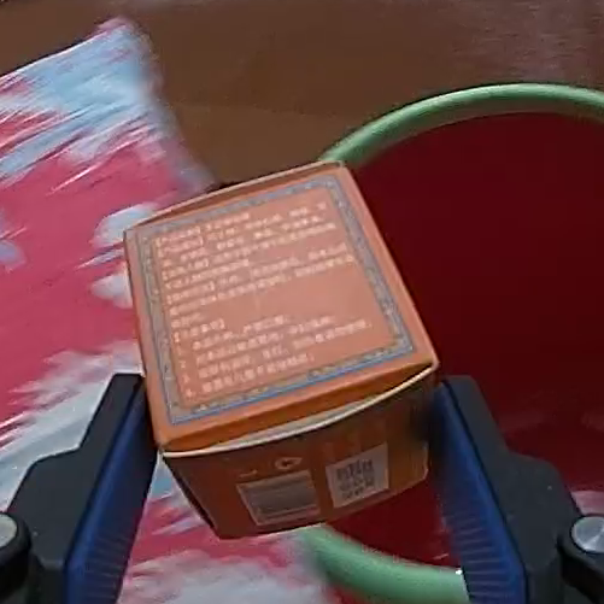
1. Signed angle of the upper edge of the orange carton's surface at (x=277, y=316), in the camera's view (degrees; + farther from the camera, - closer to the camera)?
34
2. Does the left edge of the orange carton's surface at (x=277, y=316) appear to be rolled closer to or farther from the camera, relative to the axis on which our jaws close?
farther from the camera
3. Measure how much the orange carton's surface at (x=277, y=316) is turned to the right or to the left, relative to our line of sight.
to the left by 12 deg
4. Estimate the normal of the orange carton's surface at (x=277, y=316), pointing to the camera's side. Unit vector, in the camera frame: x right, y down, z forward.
(-0.15, -0.57, -0.81)
